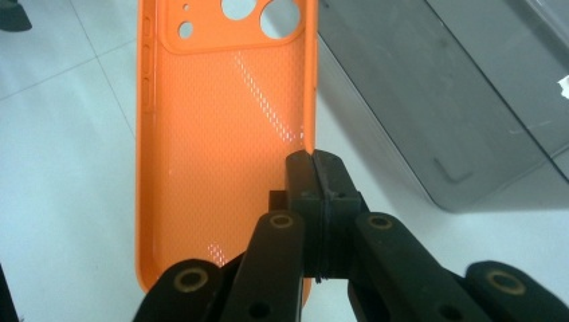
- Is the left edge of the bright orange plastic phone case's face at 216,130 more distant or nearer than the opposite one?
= More distant
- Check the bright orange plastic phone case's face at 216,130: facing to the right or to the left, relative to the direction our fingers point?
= Left
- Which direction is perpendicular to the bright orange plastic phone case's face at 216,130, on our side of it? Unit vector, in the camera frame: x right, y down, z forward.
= x=-0.20, y=0.03, z=-0.98
